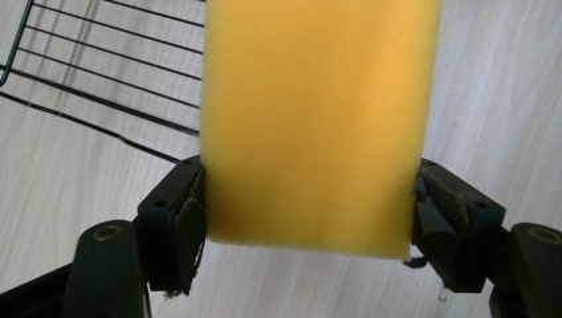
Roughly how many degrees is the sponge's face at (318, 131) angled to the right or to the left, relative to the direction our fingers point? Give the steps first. Normal (right, down, forward): x=-0.08, y=0.14, z=-0.99
Fingers: x=0.00, y=-0.30, z=0.95
Result: 5° to the left
